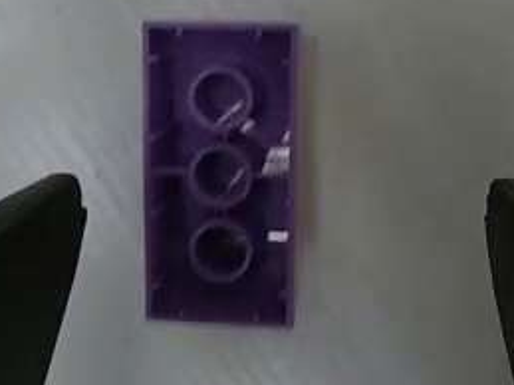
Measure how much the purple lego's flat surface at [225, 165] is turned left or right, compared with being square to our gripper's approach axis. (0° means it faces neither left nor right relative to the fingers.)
left by 9 degrees
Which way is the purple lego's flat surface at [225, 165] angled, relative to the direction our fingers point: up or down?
up
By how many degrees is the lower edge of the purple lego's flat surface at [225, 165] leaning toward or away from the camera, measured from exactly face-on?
away from the camera by 13 degrees
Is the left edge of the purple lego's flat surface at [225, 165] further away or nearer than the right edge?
further away
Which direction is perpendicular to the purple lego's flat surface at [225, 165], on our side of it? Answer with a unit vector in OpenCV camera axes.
x=-0.19, y=0.24, z=-0.95
